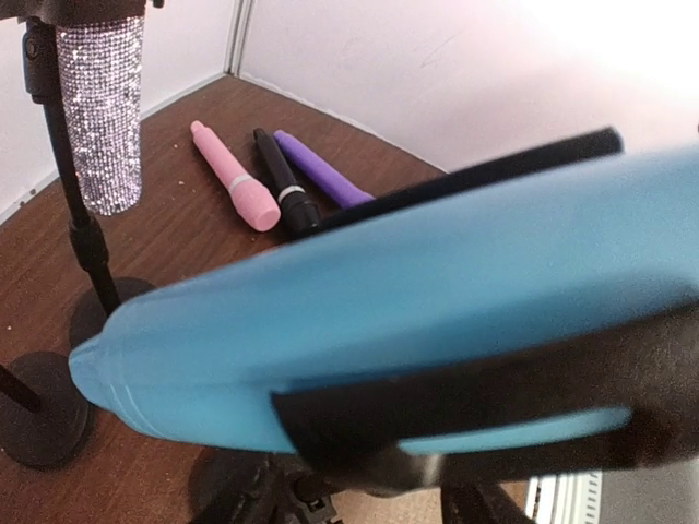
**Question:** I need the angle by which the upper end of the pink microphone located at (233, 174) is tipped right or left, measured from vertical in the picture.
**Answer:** 37° left.

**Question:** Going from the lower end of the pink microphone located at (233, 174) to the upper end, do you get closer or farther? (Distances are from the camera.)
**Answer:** Farther.

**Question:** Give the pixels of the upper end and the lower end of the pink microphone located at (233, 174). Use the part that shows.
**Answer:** (193, 122) and (273, 226)

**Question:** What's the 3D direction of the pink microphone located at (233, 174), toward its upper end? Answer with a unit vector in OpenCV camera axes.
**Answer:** [-0.60, -0.68, 0.41]

